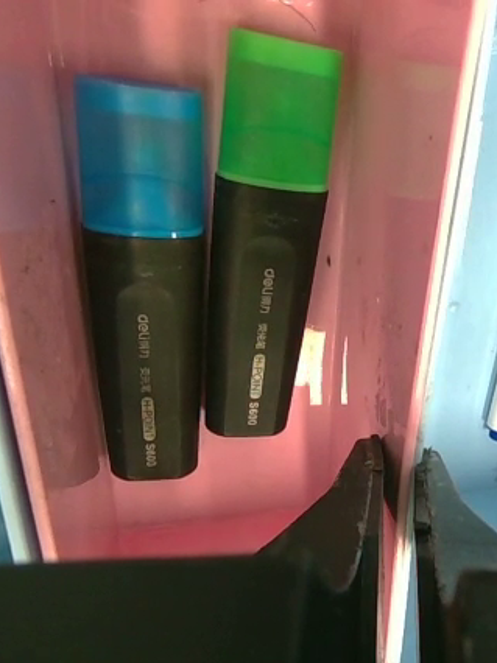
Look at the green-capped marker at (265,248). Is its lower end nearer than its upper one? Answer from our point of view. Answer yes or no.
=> No
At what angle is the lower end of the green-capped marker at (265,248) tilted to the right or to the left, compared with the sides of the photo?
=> 6° left
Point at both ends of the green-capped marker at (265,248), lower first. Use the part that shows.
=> (245,436) and (287,39)
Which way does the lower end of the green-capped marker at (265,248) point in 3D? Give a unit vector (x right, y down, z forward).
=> x=-0.09, y=0.91, z=0.40
